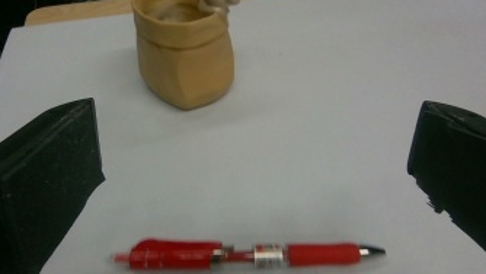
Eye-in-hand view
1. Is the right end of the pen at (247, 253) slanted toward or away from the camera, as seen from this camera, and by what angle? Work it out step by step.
Ends: right (385, 255); left (115, 250)
Axis, left to right (right, down, forward): [1.00, 0.02, 0.07]
Result: 5° away.
